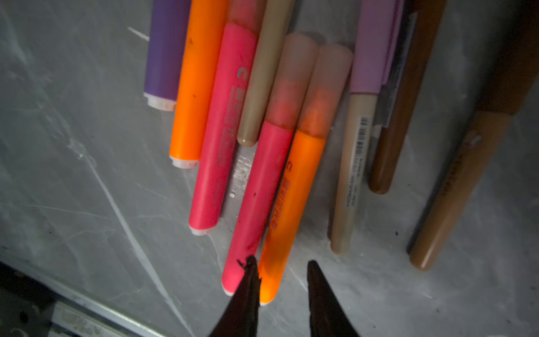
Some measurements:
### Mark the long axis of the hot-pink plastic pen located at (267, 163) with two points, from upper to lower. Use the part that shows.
(305, 35) and (229, 295)

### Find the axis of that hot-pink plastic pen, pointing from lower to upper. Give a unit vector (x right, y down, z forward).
x=0.29, y=-0.92, z=-0.28

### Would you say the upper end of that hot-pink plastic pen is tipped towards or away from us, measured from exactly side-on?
Towards

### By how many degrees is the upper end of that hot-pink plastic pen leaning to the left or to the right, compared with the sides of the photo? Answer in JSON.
{"direction": "right", "degrees": 16}

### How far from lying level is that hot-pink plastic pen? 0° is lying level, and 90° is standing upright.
3 degrees

